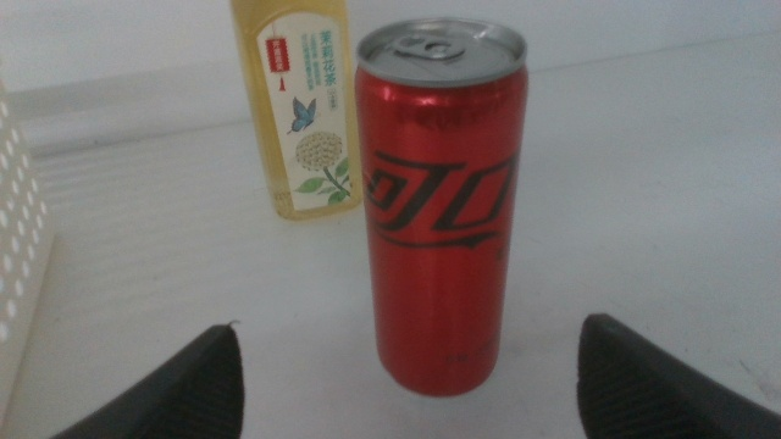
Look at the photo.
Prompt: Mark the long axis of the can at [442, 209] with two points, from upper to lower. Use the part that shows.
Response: [456, 18] and [429, 395]

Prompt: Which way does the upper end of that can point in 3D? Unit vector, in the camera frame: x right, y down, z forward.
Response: x=0.00, y=-0.80, z=-0.59

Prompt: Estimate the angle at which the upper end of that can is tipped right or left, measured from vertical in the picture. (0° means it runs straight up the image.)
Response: right by 4°

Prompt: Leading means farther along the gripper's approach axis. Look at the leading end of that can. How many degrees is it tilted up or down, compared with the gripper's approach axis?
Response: down by 74°

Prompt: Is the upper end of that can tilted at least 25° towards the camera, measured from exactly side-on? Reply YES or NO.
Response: YES

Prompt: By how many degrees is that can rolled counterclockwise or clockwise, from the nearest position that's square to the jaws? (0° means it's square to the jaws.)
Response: clockwise by 2°

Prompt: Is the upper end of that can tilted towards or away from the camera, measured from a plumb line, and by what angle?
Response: towards the camera by 1°

